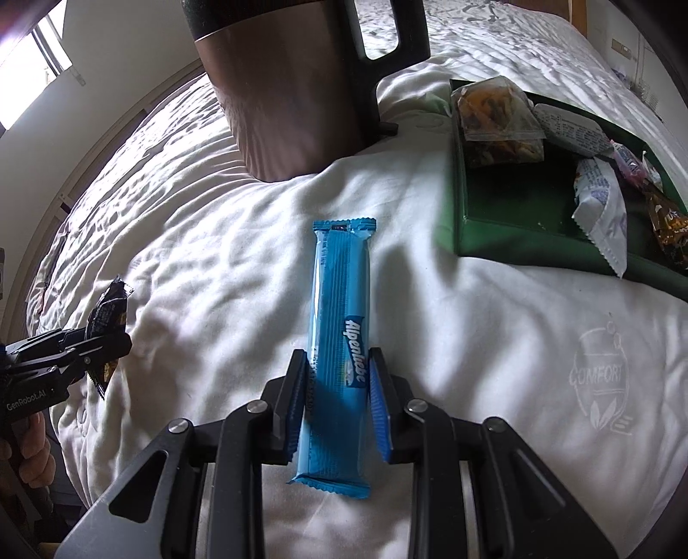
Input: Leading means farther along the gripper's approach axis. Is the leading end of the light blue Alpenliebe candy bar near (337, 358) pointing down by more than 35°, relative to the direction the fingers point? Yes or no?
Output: no
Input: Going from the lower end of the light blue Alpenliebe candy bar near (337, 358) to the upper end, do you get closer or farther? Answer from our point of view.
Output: farther
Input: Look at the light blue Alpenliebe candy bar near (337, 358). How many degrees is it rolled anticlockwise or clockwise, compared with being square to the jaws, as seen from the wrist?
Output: clockwise by 3°
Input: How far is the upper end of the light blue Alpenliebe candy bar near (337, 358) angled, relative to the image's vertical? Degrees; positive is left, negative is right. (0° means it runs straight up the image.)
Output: -2
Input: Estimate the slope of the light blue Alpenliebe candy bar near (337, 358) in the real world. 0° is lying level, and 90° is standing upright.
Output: 1°
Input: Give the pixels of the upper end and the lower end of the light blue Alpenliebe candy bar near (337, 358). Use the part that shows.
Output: (342, 217) and (332, 497)
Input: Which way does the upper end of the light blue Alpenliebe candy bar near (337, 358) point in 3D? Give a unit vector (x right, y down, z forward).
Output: x=0.02, y=-0.90, z=0.44
